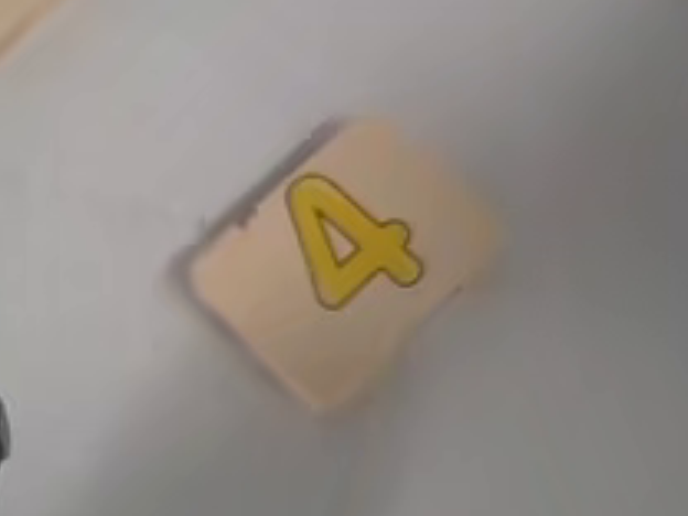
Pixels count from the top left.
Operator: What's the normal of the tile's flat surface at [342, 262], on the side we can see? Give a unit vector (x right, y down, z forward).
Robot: (0.12, -0.37, -0.92)
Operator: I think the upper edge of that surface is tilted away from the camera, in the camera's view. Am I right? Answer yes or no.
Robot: Yes
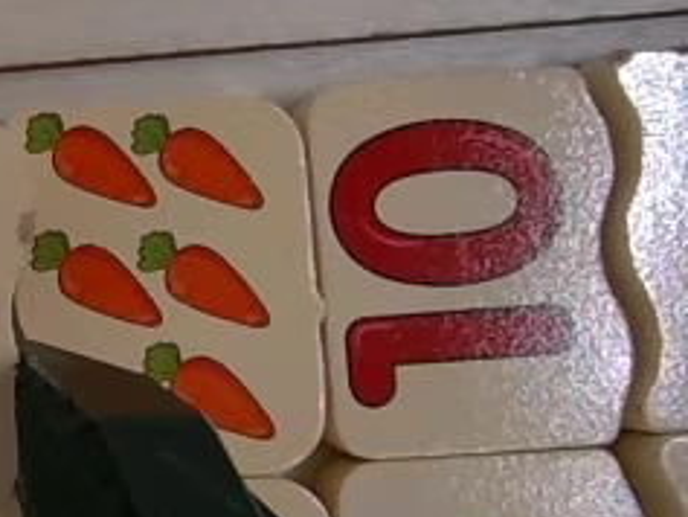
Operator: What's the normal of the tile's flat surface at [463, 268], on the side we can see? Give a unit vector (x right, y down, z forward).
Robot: (0.40, -0.05, -0.91)
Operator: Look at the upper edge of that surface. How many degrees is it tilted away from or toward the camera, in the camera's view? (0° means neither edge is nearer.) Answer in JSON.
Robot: {"direction": "away", "degrees": 3}
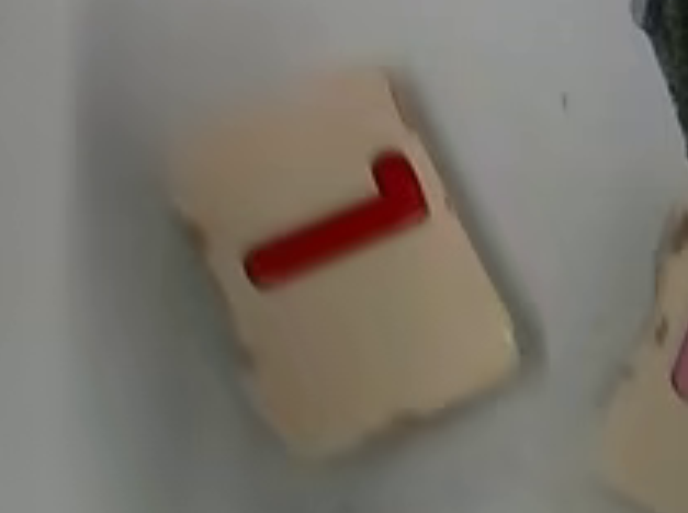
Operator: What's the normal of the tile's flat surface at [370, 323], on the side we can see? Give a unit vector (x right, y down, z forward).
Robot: (0.21, 0.01, -0.98)
